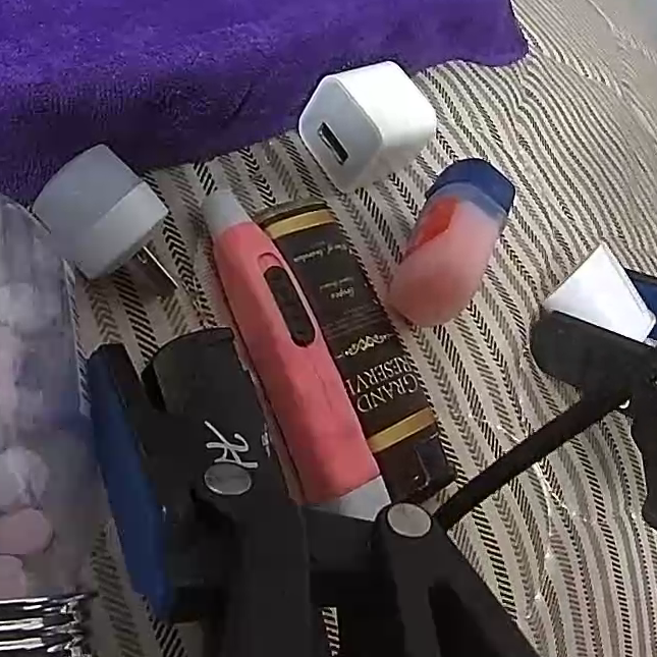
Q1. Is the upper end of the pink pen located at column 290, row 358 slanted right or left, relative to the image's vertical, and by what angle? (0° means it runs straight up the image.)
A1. Left by 23 degrees.

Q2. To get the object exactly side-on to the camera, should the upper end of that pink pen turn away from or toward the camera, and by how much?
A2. Turn it toward the camera by 11 degrees.

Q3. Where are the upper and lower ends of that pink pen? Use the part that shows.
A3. column 214, row 192 and column 353, row 527

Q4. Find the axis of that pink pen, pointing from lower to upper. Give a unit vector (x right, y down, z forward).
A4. [-0.44, -0.88, 0.19]

